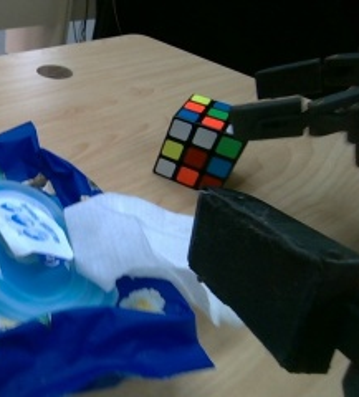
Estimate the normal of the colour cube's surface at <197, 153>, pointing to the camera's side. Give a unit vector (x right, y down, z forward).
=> x=-0.22, y=0.51, z=-0.83
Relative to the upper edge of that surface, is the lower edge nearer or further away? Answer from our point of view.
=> further away
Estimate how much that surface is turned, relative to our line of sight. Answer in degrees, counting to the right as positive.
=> -11
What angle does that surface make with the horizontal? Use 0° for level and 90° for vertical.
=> 89°
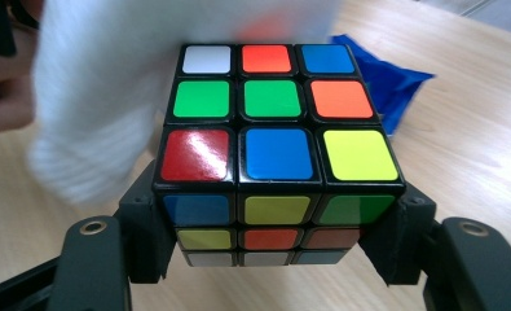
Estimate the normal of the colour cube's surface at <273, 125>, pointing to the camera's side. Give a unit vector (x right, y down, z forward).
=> x=0.07, y=-0.53, z=-0.85
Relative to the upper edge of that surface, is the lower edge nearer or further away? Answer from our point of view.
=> nearer
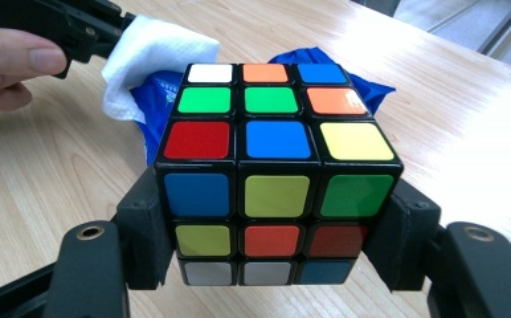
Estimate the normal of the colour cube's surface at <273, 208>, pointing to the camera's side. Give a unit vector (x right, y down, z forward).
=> x=0.06, y=0.59, z=-0.80
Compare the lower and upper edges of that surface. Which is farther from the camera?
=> lower
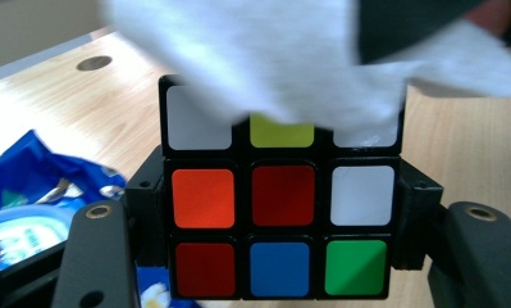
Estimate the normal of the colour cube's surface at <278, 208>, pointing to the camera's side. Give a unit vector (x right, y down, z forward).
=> x=0.02, y=0.14, z=-0.99
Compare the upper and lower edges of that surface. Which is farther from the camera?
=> lower
